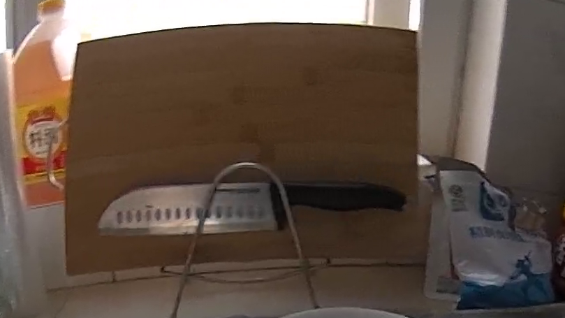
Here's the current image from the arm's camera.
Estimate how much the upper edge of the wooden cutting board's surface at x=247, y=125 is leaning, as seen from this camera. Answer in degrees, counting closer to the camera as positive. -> -14
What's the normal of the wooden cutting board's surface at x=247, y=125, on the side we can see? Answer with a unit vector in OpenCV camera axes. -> x=0.02, y=-0.18, z=-0.98
